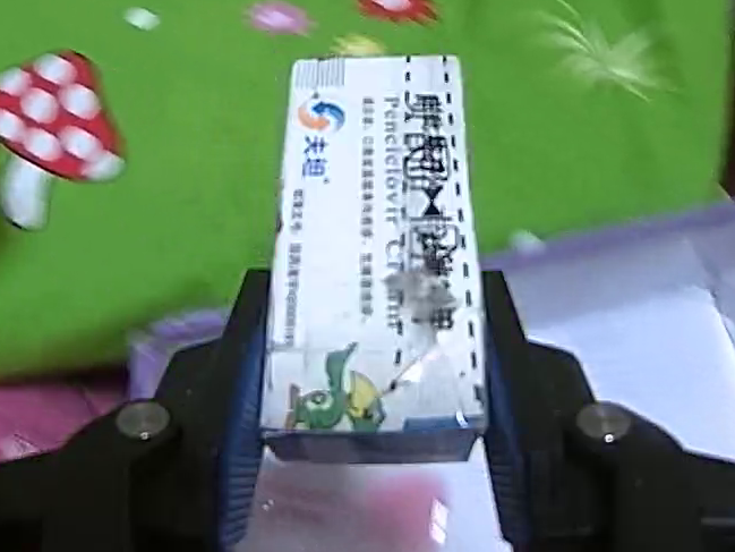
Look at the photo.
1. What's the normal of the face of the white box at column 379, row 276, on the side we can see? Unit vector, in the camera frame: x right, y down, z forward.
[-0.05, -0.42, -0.91]
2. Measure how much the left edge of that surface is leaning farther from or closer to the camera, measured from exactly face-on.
2° farther from the camera
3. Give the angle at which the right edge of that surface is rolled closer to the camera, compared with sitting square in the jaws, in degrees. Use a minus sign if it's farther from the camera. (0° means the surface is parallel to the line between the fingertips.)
3
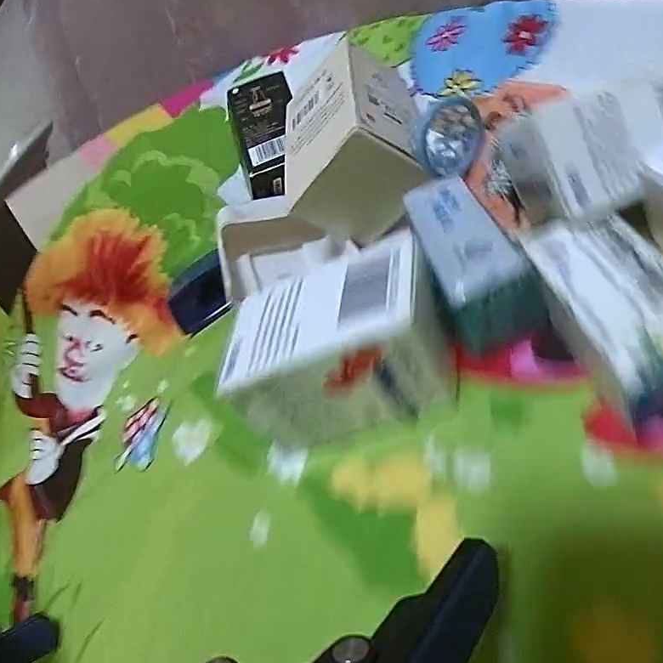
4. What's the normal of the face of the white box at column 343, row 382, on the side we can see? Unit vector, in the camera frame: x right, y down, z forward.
[-0.10, 0.69, -0.71]
